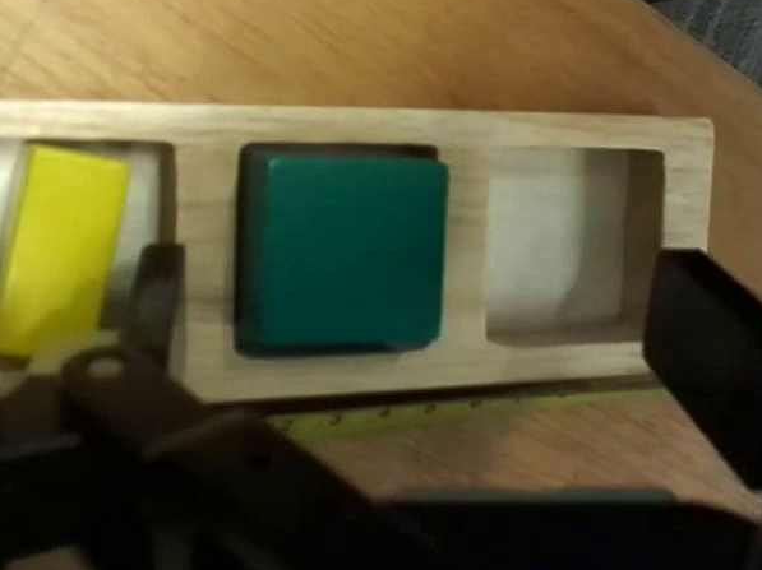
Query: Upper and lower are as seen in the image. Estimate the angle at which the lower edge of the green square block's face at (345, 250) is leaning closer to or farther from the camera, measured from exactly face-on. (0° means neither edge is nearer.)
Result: 10 deg farther from the camera
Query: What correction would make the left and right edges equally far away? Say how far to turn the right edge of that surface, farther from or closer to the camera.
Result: Turn it 22 deg closer to the camera
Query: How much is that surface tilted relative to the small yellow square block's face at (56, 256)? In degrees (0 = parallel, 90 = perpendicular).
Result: 4 deg
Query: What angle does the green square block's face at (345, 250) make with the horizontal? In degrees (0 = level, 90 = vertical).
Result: 2 deg
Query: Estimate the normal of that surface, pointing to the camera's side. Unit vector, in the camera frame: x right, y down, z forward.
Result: (0.40, 0.19, -0.90)
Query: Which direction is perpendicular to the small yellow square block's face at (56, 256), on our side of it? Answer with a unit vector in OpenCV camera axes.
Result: (0.40, 0.25, -0.88)
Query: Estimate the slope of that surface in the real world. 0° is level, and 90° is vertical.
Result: 6 deg
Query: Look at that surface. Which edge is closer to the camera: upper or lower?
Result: The upper edge
